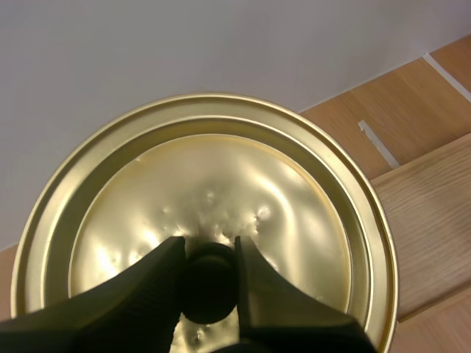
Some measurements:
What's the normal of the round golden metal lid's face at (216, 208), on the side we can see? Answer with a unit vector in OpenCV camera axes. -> (0.02, -0.13, -0.99)
